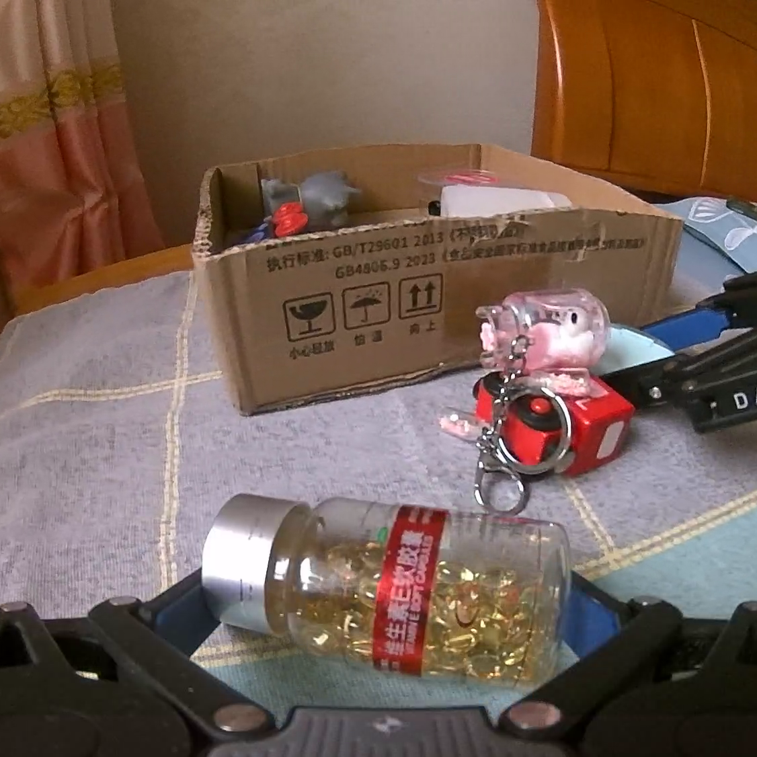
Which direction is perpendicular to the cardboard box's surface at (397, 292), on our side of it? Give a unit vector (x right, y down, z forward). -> [0.32, 0.54, -0.78]
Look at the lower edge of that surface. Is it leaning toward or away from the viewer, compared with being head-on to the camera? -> away
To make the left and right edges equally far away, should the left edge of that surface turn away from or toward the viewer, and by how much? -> turn it 22 degrees away from the viewer
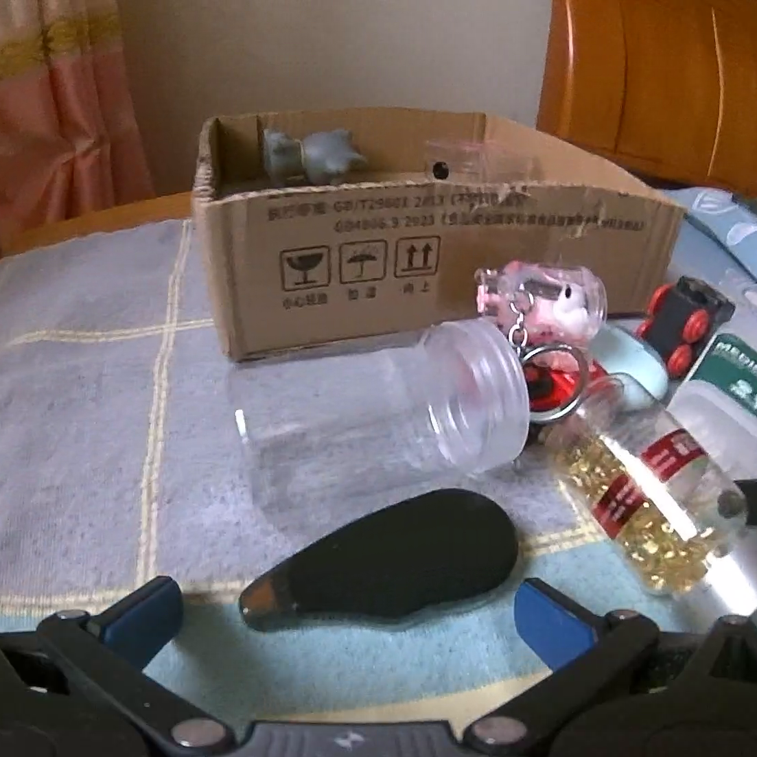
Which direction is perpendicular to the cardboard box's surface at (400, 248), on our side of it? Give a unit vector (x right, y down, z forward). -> [0.30, 0.61, -0.73]
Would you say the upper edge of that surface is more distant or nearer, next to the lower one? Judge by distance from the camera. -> nearer
